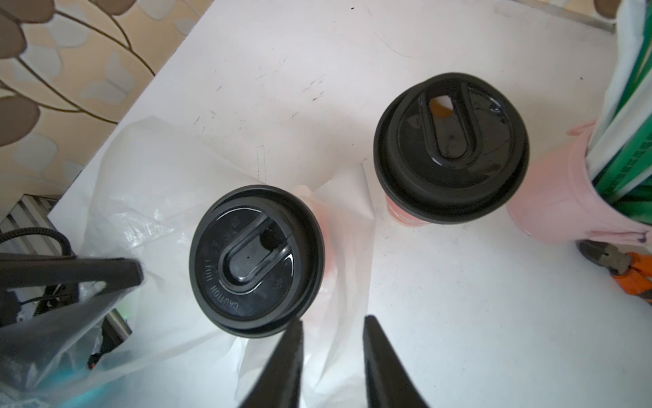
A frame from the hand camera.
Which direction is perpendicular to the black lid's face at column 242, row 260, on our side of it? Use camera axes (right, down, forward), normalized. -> (-0.15, -0.13, -0.98)
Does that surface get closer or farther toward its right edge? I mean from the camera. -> Closer
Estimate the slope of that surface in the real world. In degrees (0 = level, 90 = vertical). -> 6 deg
